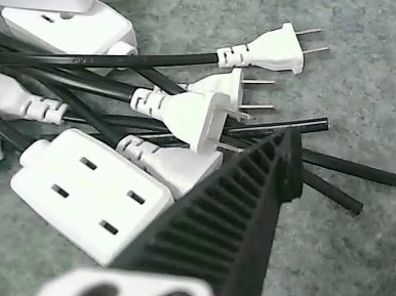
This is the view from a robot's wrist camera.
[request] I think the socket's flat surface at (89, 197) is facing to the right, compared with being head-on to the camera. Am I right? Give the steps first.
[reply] Normal (right, down, forward): [-0.16, -0.35, -0.92]
Result: No.
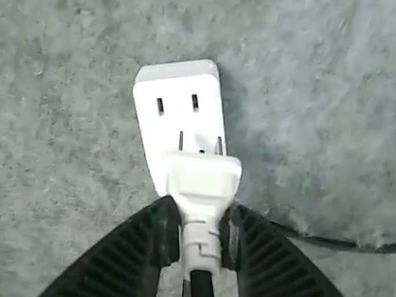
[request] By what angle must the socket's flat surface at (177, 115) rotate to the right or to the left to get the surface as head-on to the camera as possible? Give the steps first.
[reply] Normal (right, down, forward): [-0.08, 0.41, -0.91]
Result: Turn it 8° to the right.
